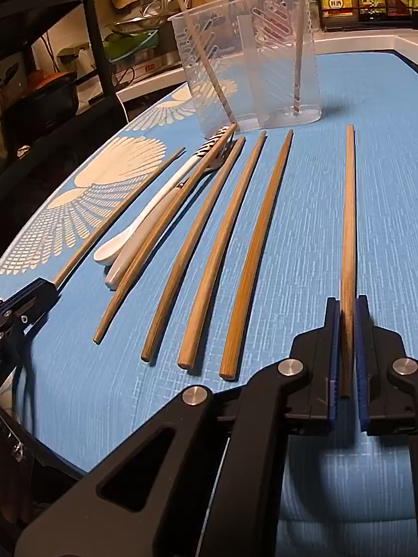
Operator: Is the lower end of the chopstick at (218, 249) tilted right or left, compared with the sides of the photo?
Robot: Left.
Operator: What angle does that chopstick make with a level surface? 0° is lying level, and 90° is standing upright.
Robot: 1°.
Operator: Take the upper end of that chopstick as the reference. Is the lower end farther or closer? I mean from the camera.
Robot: Closer.
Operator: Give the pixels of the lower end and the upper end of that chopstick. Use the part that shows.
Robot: (184, 369) and (265, 132)
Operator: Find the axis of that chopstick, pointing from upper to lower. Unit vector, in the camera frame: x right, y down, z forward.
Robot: (-0.25, 0.74, -0.62)
